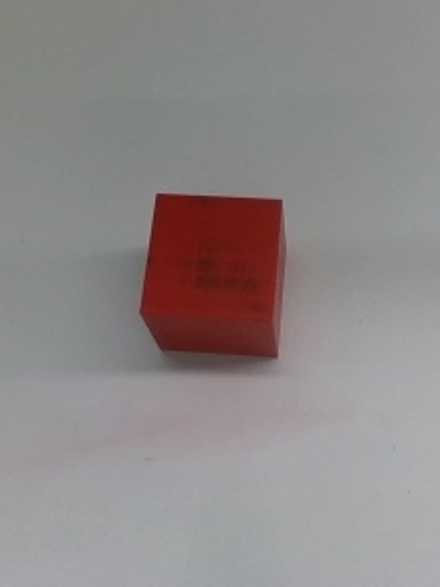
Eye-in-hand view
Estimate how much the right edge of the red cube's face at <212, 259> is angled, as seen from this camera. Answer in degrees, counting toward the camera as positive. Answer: 5
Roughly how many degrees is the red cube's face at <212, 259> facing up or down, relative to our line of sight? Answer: 20 degrees up
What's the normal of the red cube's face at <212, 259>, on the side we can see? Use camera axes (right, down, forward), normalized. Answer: (-0.07, -0.30, -0.95)
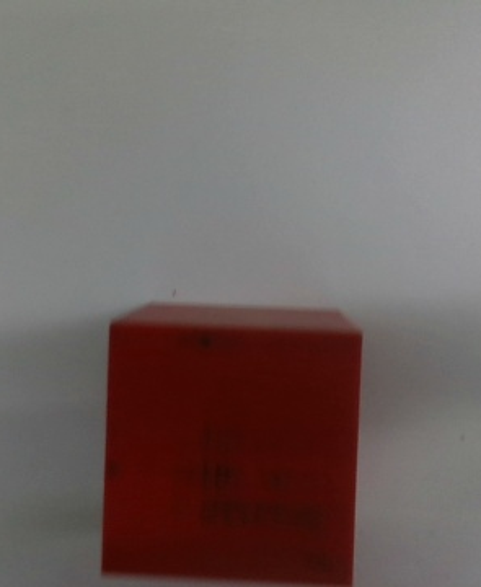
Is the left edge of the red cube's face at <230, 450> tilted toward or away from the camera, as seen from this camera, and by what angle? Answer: 0 degrees
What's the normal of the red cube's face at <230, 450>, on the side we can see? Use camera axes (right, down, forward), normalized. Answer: (0.01, 0.07, -1.00)
